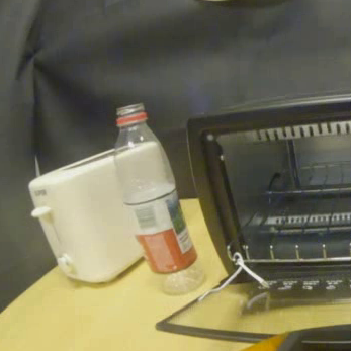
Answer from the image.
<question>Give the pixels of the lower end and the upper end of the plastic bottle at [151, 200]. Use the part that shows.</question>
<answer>[188, 292] and [130, 105]</answer>
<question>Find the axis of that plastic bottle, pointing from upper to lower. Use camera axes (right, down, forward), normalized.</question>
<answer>x=0.24, y=0.96, z=0.14</answer>
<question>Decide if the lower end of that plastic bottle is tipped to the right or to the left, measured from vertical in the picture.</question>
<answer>Right</answer>
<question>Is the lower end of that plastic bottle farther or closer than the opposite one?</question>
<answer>Farther</answer>
